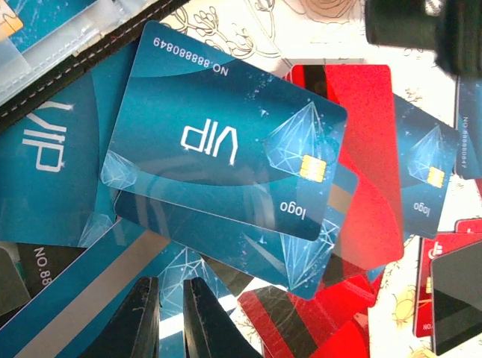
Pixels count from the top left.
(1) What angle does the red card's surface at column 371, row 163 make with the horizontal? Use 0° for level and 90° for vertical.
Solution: 2°
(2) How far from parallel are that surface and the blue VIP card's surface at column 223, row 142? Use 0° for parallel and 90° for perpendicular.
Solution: 3°
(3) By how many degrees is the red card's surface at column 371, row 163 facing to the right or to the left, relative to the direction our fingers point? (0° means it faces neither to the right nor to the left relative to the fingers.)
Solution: right by 23°
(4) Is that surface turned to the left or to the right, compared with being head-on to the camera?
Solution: right
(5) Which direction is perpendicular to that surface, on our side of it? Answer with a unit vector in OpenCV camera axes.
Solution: (0.54, 0.03, -0.84)
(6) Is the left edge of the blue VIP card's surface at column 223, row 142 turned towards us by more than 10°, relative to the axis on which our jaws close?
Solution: yes
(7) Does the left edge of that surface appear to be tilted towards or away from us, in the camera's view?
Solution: towards
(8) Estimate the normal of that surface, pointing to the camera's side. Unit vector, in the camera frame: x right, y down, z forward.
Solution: (0.50, 0.02, -0.87)
